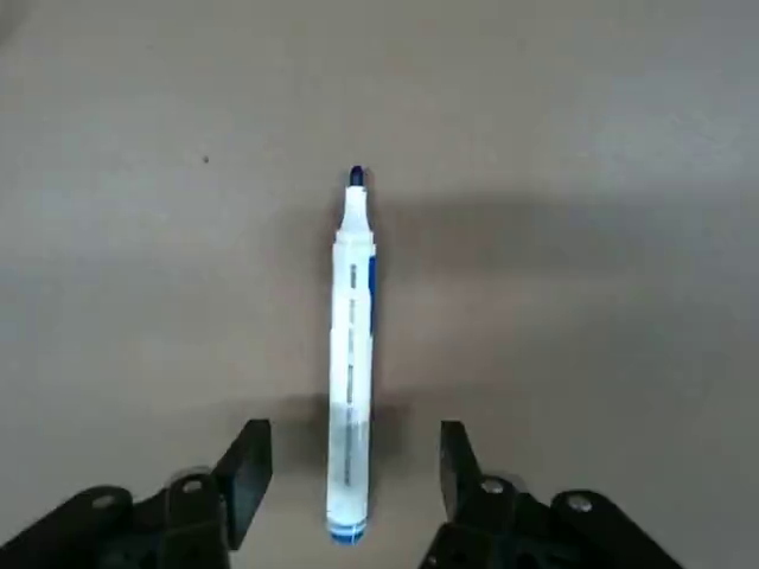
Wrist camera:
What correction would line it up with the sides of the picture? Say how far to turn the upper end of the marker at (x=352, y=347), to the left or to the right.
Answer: Turn it left by 1°
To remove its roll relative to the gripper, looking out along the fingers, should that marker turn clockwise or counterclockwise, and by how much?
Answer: Turn it CCW by 2°
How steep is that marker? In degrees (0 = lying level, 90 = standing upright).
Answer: 1°
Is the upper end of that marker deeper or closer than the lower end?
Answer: Closer
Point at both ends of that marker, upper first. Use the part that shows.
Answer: (x=356, y=166) and (x=347, y=544)
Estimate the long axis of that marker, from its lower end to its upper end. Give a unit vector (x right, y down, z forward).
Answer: (0.03, -0.99, -0.10)
